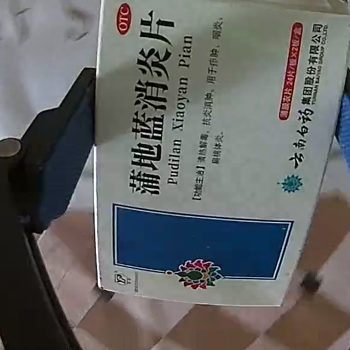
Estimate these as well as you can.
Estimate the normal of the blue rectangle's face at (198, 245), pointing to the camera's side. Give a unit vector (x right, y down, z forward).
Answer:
[-0.10, 0.52, -0.85]
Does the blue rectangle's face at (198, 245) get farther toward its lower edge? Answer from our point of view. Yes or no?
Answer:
yes
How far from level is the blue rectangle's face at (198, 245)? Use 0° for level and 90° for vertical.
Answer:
14°
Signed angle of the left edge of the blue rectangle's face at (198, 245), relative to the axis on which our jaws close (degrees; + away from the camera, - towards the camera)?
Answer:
0
